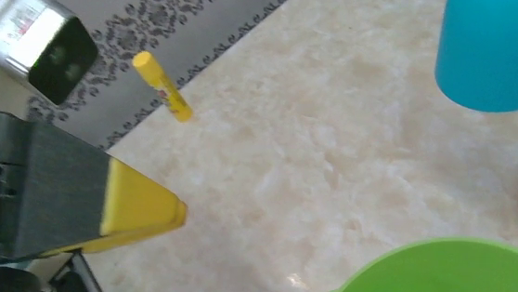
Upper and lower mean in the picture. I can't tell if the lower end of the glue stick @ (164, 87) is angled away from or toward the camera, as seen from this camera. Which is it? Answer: away
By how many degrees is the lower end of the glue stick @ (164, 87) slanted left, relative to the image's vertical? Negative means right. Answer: -38
